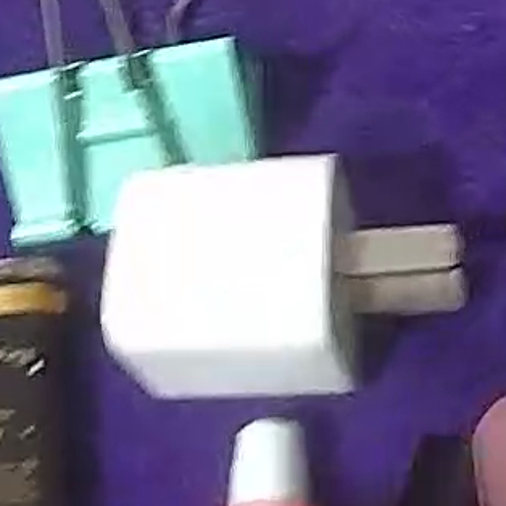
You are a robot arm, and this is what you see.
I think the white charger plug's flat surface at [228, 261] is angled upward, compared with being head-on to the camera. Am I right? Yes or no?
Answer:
Yes
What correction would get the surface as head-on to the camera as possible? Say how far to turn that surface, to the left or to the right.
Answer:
Turn it 17 degrees right
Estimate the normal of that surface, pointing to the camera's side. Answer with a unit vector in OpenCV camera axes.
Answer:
(-0.25, -0.39, -0.89)
